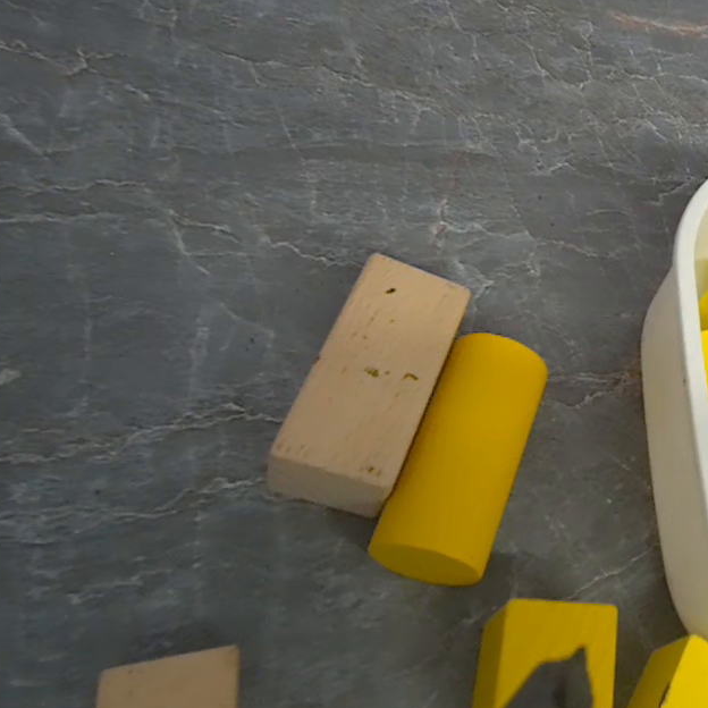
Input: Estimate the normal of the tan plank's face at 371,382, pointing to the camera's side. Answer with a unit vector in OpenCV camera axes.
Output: [0.06, -0.40, -0.91]
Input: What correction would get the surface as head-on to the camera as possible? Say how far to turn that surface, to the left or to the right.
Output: Turn it 4° left.
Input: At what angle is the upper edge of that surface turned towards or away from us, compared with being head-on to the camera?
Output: 22° away.
